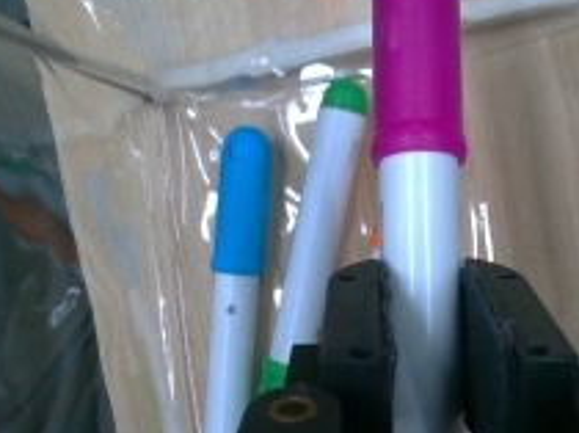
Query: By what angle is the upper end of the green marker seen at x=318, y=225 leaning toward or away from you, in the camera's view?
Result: 0°.
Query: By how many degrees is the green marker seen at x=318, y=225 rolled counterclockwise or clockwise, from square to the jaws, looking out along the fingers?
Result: 12° clockwise.
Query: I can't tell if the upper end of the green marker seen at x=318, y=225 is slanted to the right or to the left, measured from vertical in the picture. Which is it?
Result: To the right.
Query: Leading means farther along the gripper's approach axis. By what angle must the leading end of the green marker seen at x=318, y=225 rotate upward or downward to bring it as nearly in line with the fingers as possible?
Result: Turn it 75° downward.
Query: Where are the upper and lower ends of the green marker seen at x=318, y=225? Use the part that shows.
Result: x=348, y=80 and x=289, y=367
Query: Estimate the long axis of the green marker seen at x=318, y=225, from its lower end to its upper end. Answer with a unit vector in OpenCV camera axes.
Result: [0.20, -0.98, 0.00]
